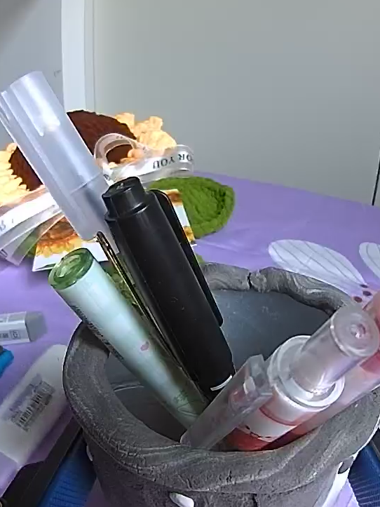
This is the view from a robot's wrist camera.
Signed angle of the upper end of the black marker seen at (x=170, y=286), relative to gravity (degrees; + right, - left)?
-23
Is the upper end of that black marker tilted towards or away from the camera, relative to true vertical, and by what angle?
Away by 12 deg
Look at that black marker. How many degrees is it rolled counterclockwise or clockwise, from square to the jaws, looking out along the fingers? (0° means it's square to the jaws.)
Counterclockwise by 22 deg
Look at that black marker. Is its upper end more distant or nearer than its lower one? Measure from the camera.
Nearer
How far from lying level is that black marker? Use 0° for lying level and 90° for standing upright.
64 deg
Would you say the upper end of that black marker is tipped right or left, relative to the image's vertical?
Left
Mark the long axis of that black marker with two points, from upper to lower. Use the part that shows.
(x=120, y=181) and (x=221, y=390)
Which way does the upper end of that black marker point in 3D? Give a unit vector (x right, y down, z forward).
(-0.39, -0.88, -0.27)
